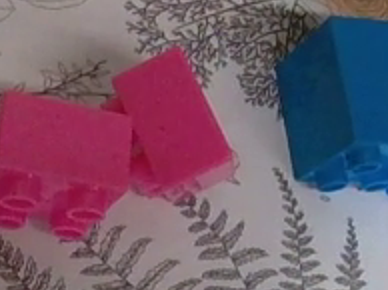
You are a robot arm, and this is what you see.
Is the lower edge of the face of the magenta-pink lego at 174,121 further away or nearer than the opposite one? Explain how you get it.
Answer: Normal (right, down, forward): (-0.01, -0.22, -0.97)
Result: nearer
